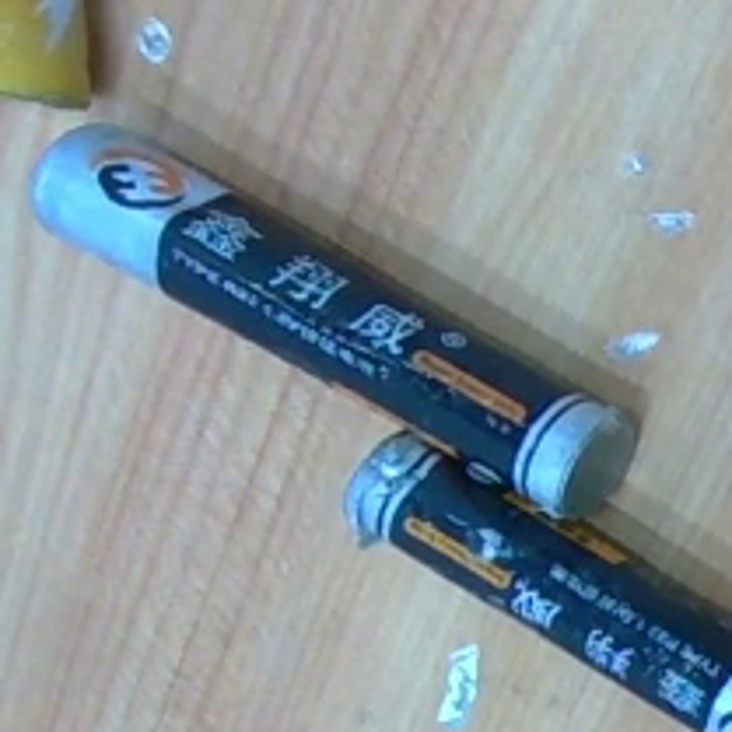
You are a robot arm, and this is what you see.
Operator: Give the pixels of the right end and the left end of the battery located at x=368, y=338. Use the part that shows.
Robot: x=618, y=482 and x=45, y=155
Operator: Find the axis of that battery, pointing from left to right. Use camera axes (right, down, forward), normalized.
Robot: x=0.75, y=0.46, z=-0.47
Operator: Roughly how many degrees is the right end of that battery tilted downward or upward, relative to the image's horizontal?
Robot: 30 degrees down
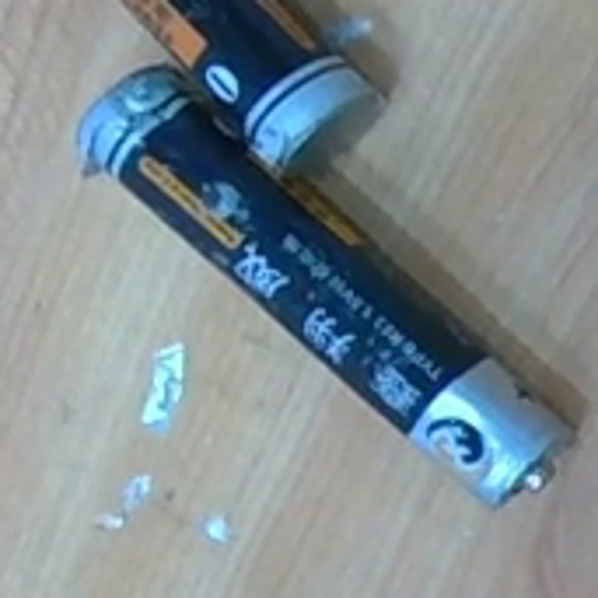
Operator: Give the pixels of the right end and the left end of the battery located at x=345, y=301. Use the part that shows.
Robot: x=547, y=481 and x=109, y=91
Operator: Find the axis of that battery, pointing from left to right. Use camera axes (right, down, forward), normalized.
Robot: x=0.70, y=0.68, z=-0.23
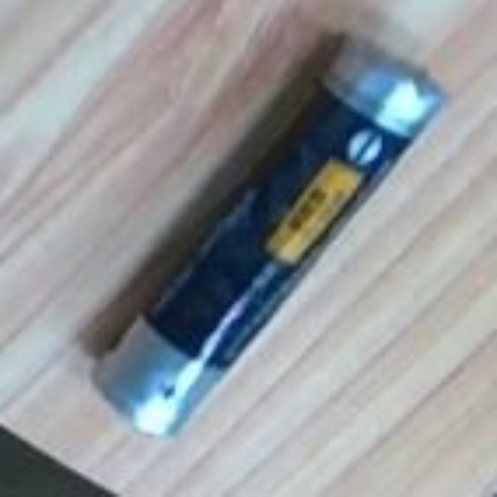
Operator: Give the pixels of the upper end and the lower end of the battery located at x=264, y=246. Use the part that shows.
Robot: x=409, y=64 and x=126, y=418
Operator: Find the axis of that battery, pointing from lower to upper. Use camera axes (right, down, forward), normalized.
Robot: x=0.57, y=-0.78, z=-0.26
